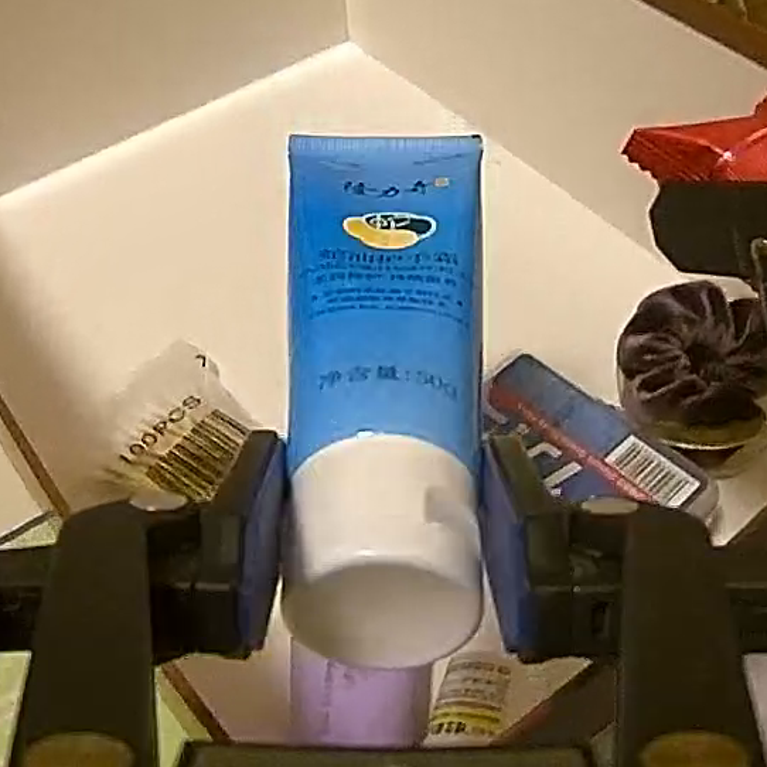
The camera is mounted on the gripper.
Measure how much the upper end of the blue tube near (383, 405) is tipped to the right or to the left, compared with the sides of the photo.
1 degree right
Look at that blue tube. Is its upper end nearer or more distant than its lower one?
more distant
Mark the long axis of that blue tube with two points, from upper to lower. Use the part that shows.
(387, 132) and (379, 676)
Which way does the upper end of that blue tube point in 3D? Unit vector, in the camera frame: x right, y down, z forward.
(0.01, -0.69, 0.72)
